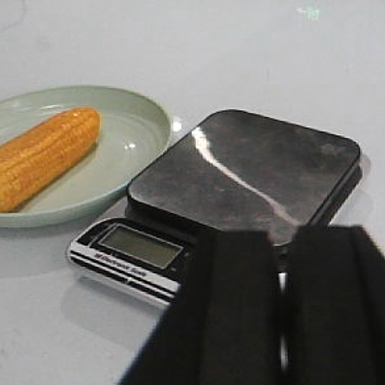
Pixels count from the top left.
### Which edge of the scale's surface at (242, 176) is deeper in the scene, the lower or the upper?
The upper edge.

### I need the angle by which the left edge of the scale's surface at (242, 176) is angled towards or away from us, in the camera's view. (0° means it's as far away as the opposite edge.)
4° away from us.

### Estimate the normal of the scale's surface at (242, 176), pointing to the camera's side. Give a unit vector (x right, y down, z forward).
x=-0.08, y=-0.79, z=-0.60

